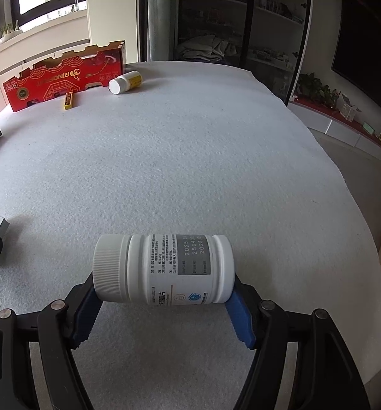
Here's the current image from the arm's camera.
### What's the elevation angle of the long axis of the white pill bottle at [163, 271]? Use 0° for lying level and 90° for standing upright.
1 degree.

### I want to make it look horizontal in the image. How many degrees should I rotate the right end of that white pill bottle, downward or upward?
0 degrees.

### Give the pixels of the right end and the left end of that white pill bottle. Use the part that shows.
[234, 269] and [92, 268]

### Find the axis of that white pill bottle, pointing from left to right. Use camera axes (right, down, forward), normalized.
x=0.99, y=0.02, z=0.16

